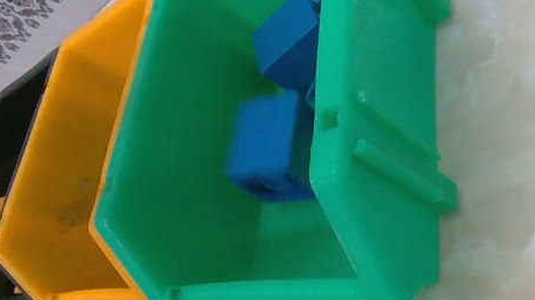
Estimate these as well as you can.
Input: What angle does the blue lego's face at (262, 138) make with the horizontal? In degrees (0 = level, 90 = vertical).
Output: 3 degrees
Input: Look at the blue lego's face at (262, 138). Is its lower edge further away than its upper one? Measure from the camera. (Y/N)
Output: N
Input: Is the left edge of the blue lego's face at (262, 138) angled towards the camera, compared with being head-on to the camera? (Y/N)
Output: N
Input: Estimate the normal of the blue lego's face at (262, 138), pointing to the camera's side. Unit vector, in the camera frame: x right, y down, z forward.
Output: (-0.68, -0.37, -0.63)
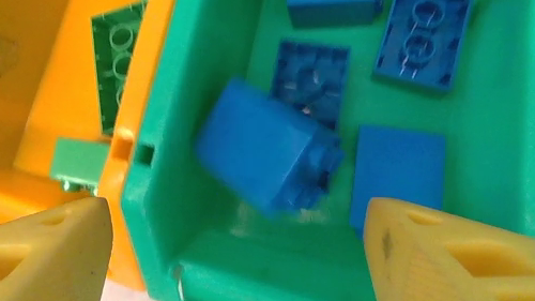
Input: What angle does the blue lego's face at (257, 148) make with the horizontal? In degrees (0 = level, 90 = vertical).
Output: 1 degree
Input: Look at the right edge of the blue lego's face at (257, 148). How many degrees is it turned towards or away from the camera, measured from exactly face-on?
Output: 13 degrees towards the camera
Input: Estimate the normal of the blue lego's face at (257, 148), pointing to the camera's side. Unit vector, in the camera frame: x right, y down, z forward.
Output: (-0.20, -0.08, -0.98)
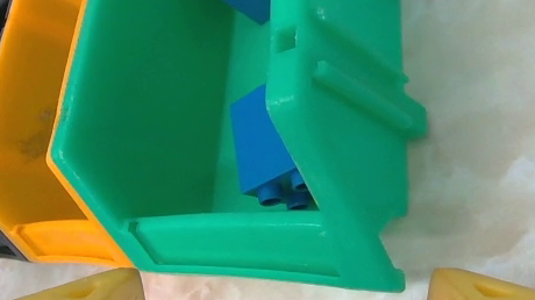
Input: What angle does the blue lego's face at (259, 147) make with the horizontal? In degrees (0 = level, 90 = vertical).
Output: 2 degrees
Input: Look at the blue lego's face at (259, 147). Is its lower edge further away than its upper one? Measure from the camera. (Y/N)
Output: N
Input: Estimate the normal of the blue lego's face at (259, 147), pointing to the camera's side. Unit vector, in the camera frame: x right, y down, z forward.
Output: (-0.70, -0.22, -0.68)
